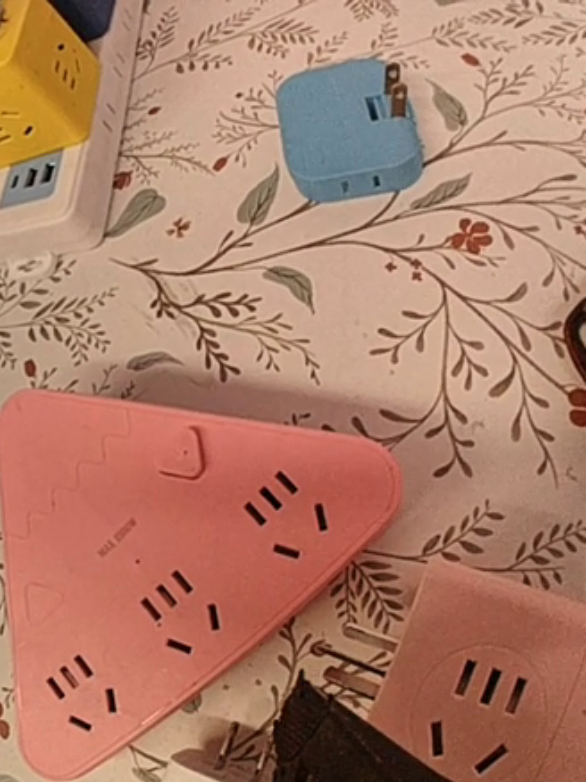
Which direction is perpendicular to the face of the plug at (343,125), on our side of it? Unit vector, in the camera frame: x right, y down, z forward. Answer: x=-0.22, y=-0.34, z=-0.91
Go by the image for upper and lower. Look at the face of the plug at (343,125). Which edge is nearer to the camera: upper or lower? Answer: lower
